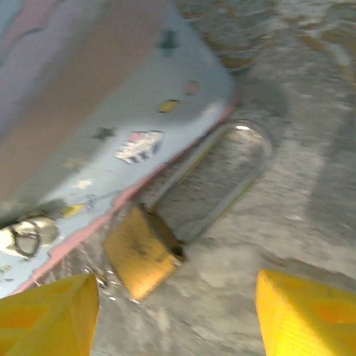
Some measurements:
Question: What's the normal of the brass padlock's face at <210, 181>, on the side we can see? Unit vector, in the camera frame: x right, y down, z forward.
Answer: x=-0.47, y=-0.06, z=-0.88

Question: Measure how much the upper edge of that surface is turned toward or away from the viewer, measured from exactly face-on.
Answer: Away by 3°.

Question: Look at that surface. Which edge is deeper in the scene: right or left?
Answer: Left.

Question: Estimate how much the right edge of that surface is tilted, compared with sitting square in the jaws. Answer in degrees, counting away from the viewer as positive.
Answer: -28

